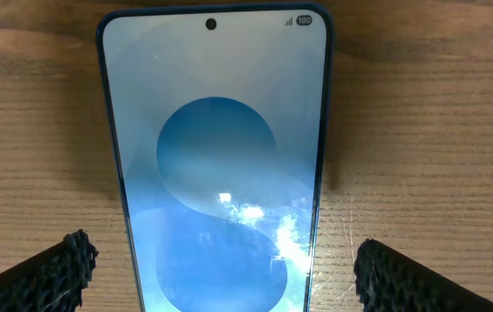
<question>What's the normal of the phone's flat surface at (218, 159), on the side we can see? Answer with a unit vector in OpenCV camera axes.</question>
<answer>(0.04, 0.34, -0.94)</answer>
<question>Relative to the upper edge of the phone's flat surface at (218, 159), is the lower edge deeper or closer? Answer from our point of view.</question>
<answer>deeper</answer>
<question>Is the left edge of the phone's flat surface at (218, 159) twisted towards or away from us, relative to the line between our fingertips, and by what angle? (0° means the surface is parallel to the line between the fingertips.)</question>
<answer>away from us by 2°</answer>
